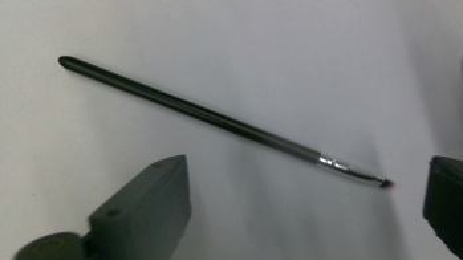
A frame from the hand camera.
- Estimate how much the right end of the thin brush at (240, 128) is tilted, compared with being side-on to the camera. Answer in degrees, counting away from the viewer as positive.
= -6
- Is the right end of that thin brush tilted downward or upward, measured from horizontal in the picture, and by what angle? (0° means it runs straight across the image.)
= 21° downward.
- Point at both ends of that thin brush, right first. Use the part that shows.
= (392, 187) and (59, 58)
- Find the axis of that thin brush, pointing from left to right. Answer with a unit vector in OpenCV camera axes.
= x=0.93, y=0.36, z=-0.11
